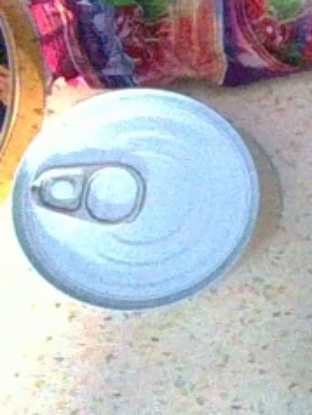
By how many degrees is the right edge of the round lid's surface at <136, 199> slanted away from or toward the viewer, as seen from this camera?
Toward by 17°.
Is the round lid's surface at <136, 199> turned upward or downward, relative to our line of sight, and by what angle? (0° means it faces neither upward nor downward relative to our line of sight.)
Up by 2°.
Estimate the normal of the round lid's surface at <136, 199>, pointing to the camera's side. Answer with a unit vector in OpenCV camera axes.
[-0.27, -0.02, -0.96]
